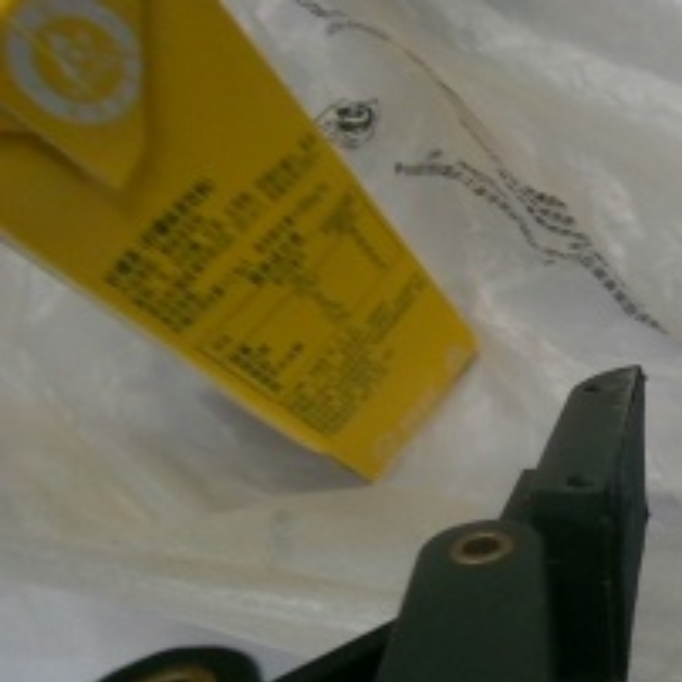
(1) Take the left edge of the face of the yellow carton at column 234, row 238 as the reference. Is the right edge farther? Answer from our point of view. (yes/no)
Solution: Yes
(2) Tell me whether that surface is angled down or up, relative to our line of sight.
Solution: Down
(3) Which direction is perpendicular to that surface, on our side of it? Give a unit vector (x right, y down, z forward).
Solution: x=0.58, y=0.38, z=-0.72
